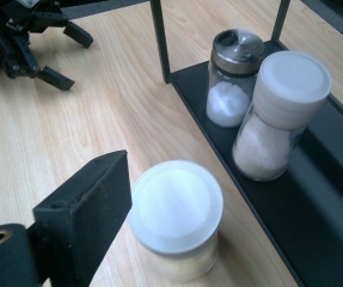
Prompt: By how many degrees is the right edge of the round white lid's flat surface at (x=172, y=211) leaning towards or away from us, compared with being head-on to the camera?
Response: 7 deg towards

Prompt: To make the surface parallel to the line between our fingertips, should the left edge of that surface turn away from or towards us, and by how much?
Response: turn it 1 deg away from us

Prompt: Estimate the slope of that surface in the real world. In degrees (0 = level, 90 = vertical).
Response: 2 deg

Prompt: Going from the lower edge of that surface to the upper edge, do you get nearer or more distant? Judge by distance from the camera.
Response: more distant

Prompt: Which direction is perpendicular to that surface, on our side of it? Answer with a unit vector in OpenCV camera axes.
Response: [-0.11, -0.52, -0.85]

